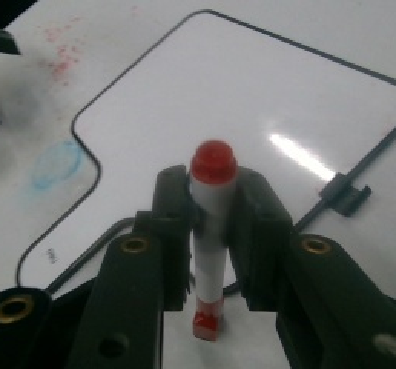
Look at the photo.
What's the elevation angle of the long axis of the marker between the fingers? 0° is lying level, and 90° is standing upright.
61°.
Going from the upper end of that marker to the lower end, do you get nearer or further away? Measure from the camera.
Further away.
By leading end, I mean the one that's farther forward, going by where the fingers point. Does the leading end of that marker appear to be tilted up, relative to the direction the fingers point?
No.
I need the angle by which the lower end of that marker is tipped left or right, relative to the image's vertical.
2° left.
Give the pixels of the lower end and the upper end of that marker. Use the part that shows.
209,340 and 214,140
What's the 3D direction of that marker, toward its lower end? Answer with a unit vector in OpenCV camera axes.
(0.01, 0.79, 0.61)
